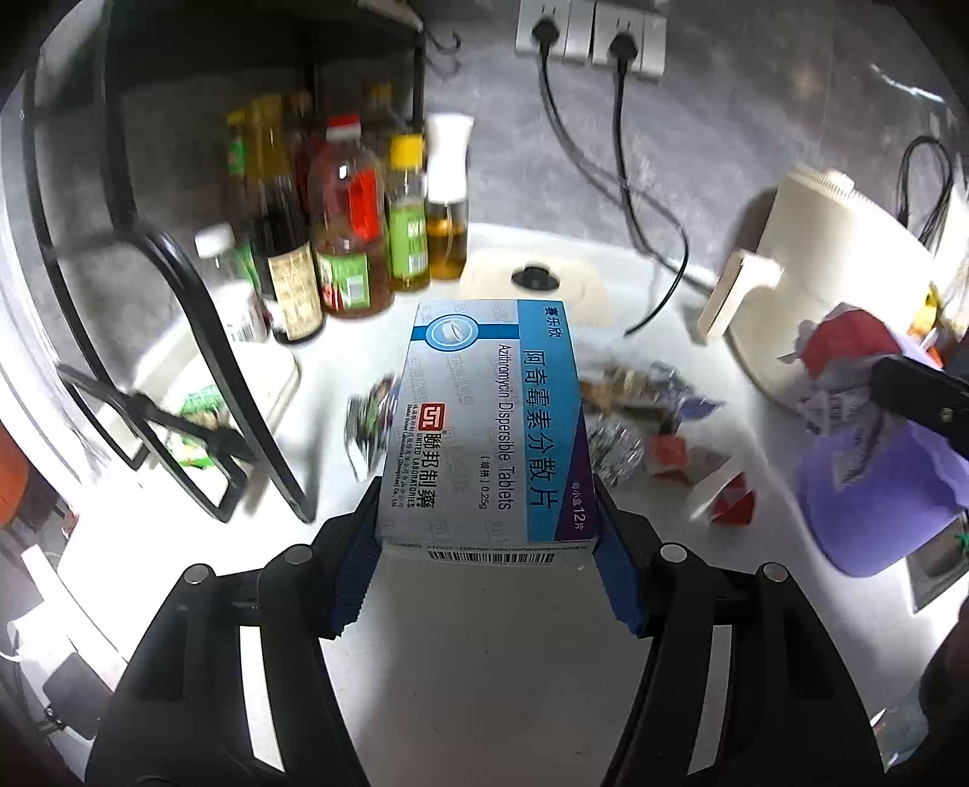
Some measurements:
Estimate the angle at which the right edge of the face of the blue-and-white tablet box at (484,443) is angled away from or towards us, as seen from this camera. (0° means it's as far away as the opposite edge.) Towards by 2 deg.
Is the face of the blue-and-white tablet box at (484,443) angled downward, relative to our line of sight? No.
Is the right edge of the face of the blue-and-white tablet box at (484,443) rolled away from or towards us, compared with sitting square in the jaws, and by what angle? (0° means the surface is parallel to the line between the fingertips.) Towards by 2 deg.
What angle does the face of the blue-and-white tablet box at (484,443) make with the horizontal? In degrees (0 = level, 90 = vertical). 9 deg.
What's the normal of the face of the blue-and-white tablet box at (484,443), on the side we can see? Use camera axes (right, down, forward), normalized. (-0.02, -0.61, -0.79)
